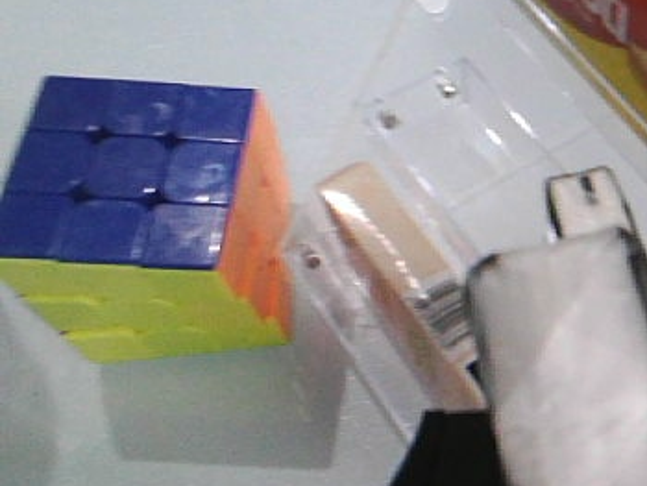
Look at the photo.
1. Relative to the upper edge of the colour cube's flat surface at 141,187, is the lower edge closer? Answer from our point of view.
yes
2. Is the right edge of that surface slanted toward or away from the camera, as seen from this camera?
toward the camera
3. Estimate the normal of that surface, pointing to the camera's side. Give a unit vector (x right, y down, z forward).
[-0.17, -0.51, -0.84]
